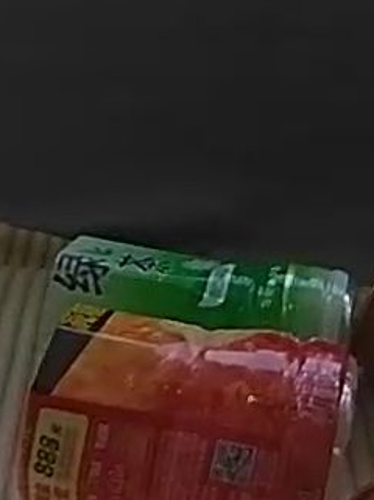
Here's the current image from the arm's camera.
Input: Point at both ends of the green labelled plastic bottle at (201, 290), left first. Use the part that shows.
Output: (52, 265) and (351, 311)
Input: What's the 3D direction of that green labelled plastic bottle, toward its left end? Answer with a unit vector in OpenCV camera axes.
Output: [-0.97, -0.14, 0.22]
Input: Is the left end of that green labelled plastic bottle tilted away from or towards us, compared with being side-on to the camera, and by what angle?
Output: away by 12 degrees
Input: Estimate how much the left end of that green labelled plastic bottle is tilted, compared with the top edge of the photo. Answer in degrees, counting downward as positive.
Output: -9
